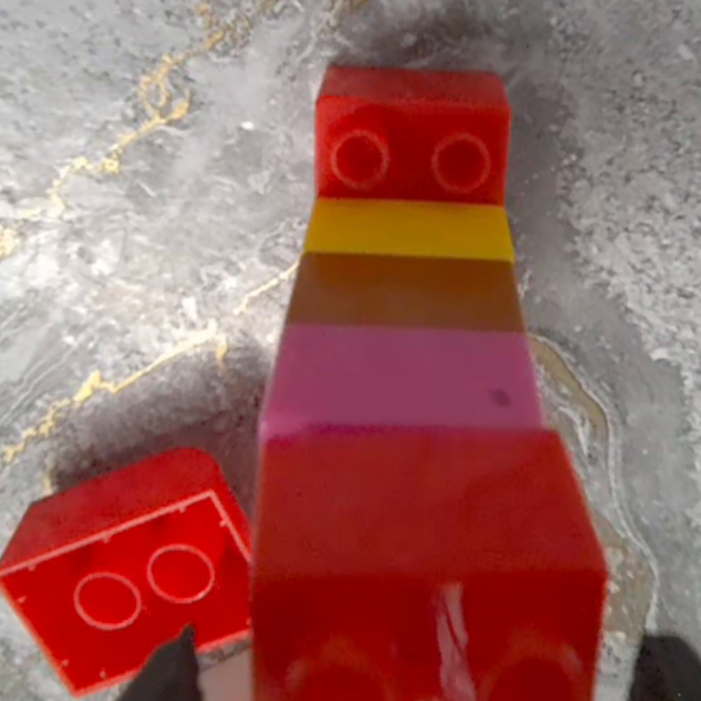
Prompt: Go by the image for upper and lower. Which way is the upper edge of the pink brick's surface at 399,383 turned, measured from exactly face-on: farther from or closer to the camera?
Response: Farther.

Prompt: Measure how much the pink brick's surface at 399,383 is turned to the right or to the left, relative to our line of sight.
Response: Right by 5°.

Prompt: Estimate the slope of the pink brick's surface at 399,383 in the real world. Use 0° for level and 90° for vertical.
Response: 88°.

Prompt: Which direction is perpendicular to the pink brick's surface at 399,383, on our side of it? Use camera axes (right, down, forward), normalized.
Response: x=0.03, y=-0.83, z=-0.55

